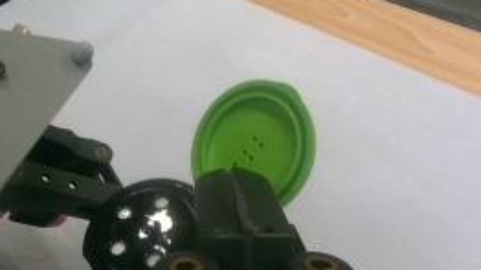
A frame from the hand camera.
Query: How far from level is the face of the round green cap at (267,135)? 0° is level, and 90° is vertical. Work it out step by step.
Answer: Normal (right, down, forward): [-0.50, 0.00, -0.87]
Up: [-0.04, -0.67, -0.74]
Result: 48°
